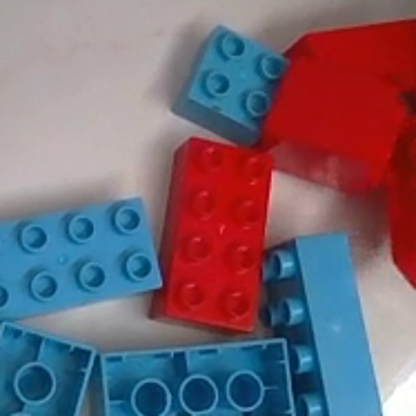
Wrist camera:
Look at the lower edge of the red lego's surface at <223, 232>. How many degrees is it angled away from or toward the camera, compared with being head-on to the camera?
14° toward.
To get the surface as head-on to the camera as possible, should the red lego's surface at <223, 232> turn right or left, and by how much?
Turn it 19° left.
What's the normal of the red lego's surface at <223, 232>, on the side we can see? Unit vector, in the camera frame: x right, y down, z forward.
[0.30, -0.25, -0.92]
